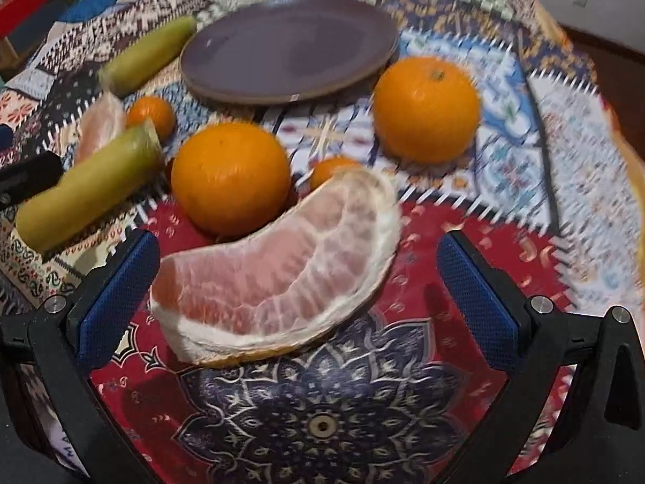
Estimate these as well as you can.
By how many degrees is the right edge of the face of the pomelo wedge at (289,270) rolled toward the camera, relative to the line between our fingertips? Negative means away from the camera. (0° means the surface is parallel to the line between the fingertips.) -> -3
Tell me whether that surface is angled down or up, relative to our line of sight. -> Up.
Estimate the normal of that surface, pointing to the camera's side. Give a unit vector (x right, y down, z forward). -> x=0.13, y=-0.26, z=-0.96
